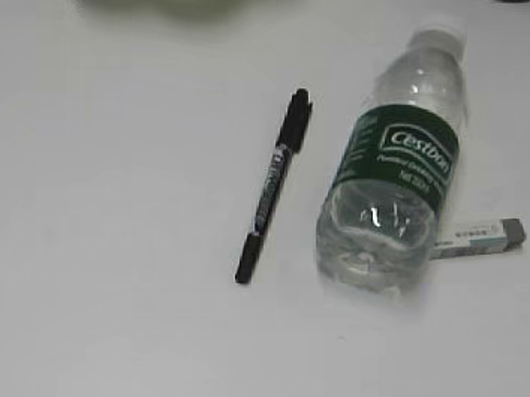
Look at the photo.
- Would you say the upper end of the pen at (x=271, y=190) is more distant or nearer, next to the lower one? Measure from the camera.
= More distant
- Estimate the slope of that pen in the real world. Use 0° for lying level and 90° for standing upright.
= 0°
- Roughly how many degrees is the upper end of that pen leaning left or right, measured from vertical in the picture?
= Right by 19°
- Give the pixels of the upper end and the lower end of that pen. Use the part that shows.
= (x=306, y=90) and (x=239, y=284)
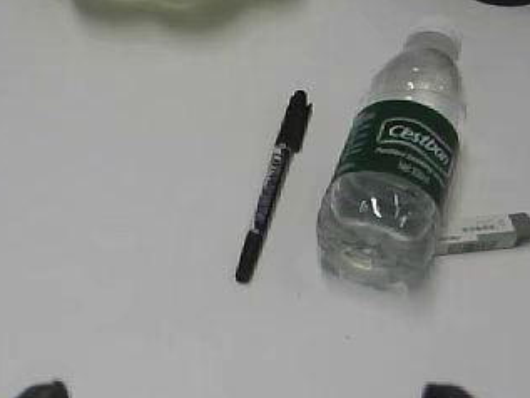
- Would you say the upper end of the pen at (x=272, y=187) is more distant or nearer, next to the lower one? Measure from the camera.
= More distant
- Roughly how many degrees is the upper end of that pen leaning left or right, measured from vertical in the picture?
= Right by 19°
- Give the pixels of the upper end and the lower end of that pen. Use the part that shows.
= (x=305, y=91) and (x=239, y=282)
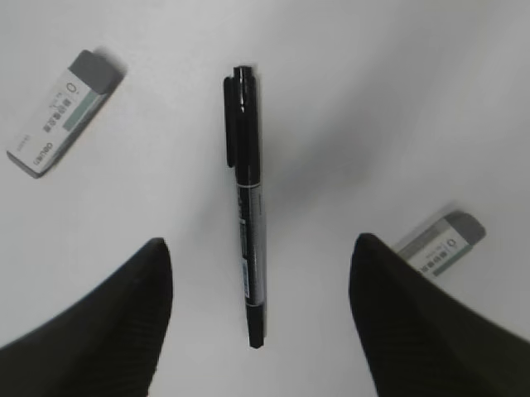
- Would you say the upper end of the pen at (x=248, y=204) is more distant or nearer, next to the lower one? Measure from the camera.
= Nearer
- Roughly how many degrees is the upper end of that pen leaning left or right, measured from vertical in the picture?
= Left by 4°
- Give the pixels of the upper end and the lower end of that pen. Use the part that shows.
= (x=238, y=66) and (x=258, y=347)
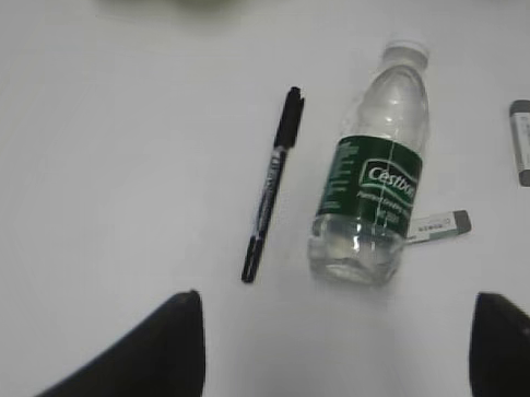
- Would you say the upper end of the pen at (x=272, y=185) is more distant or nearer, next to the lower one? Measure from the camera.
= More distant
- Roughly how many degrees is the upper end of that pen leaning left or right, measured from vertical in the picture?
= Right by 15°
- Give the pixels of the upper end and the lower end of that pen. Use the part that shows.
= (x=298, y=88) and (x=245, y=282)
